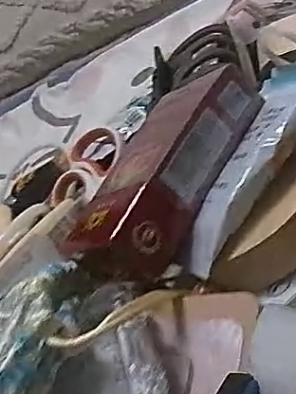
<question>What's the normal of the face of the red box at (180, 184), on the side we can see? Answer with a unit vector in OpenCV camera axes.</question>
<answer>x=0.36, y=-0.20, z=-0.91</answer>
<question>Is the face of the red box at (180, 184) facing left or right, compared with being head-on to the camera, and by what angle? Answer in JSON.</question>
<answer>{"direction": "right", "degrees": 25}</answer>
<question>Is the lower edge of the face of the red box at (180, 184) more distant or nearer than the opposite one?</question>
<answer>Nearer</answer>
